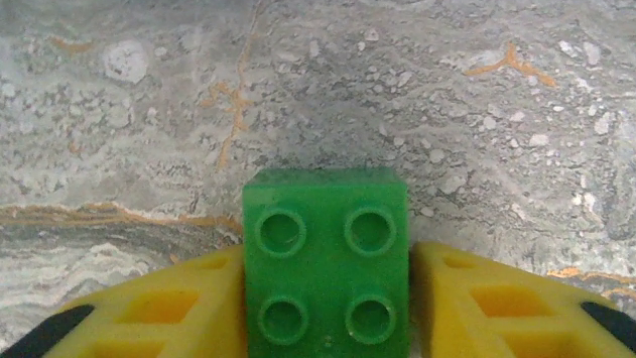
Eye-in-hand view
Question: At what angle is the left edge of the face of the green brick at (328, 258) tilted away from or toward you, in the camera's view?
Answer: away by 1 deg

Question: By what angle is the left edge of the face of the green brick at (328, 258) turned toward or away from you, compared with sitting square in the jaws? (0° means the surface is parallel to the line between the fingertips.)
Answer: 0 deg

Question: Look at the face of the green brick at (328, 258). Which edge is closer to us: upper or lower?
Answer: upper

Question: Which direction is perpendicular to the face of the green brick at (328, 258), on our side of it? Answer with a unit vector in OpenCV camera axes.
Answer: (-0.04, 0.21, -0.98)

